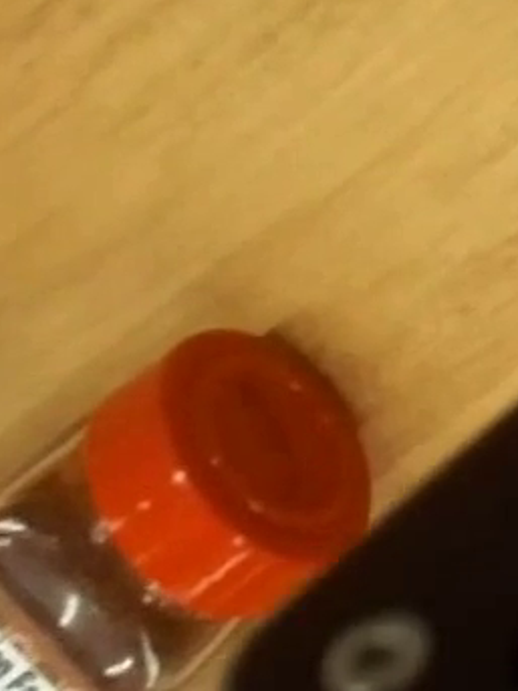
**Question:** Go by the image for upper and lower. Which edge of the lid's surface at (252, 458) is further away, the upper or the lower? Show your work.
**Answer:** Normal (right, down, forward): (0.60, -0.53, -0.60)
Result: Upper.

